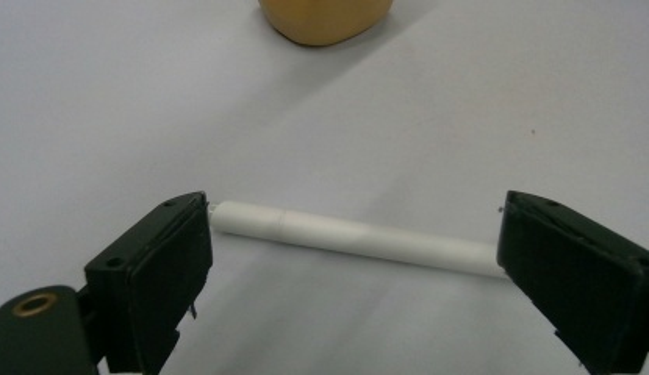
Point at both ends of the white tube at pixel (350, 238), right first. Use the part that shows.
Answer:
(505, 264) and (208, 214)
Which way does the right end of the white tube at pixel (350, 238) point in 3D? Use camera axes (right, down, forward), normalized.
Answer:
(0.99, 0.16, -0.02)
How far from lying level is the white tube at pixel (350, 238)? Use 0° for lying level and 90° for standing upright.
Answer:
0 deg.
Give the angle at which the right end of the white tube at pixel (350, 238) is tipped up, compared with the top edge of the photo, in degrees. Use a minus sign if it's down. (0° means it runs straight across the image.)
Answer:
-10
